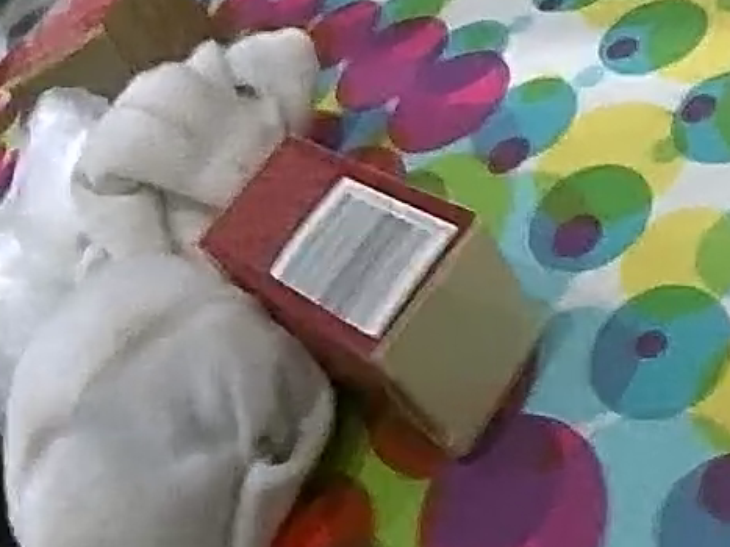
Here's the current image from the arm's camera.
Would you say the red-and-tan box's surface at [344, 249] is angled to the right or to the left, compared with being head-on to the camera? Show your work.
Normal (right, down, forward): (-0.52, -0.58, -0.63)
Result: left
